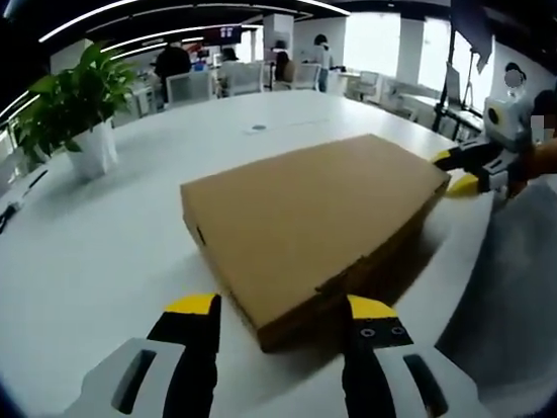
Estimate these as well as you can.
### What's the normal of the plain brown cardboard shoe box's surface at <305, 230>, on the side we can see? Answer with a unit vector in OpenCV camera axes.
(0.03, -0.76, -0.65)

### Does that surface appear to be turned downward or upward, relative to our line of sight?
up

